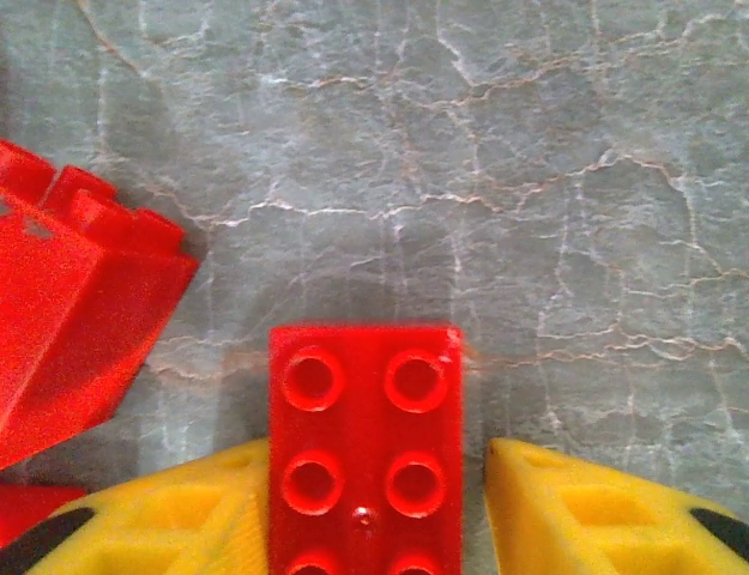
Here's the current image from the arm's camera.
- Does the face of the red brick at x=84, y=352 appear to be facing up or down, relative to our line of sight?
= down
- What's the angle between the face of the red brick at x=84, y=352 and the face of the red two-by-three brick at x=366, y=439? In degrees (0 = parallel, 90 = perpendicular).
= 88 deg
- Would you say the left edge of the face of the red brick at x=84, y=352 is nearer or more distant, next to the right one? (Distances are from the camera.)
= nearer
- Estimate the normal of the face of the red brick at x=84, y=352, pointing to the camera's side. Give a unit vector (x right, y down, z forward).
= [0.86, 0.51, -0.07]
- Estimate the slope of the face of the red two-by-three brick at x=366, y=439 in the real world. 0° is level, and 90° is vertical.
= 1 deg
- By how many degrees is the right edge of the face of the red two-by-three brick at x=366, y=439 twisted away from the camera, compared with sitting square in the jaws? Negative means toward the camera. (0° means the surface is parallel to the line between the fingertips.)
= -1
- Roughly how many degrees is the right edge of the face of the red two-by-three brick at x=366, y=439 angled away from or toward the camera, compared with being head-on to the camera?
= 4 deg toward
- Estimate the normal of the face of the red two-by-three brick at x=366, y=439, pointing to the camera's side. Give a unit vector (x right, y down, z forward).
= [-0.05, 0.01, -1.00]
